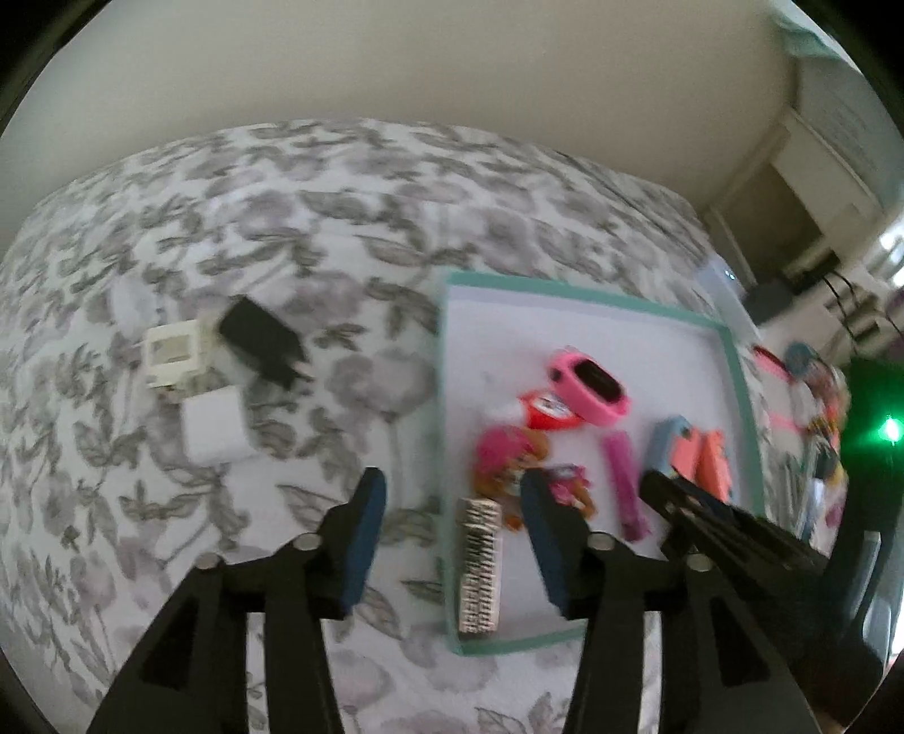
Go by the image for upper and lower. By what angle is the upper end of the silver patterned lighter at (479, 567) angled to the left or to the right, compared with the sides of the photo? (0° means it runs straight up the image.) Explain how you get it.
Ends: upper (481, 498); lower (476, 636)
Result: 2° right

